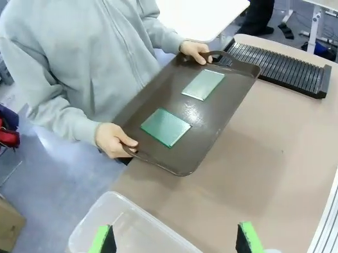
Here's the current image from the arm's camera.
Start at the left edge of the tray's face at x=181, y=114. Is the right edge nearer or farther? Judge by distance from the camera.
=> Nearer.
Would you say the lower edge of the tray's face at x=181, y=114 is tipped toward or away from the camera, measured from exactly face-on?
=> Toward.
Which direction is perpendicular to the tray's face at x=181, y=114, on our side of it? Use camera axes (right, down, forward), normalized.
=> [-0.31, -0.61, -0.73]
